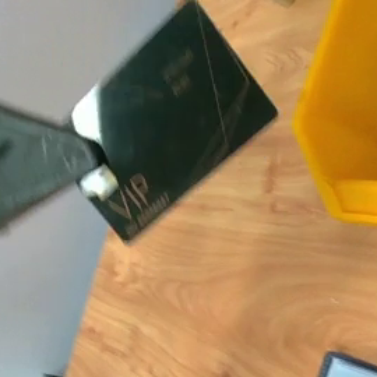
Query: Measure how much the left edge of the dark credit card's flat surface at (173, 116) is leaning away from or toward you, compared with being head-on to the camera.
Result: 17° away from me
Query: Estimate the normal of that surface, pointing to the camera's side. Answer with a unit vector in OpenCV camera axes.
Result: (-0.27, 0.19, -0.94)
